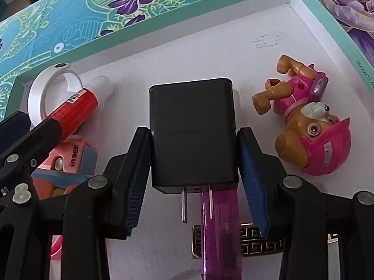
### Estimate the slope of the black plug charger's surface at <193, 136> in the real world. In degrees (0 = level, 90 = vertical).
14°

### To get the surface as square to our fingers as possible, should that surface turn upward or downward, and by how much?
Turn it 38° down

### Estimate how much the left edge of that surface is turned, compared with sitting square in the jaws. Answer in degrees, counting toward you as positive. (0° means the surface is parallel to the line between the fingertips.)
-9

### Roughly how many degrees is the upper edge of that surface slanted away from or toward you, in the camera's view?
8° away

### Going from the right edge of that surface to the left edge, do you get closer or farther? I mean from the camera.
Farther

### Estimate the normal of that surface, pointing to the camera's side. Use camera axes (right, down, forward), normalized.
x=-0.17, y=-0.13, z=-0.98

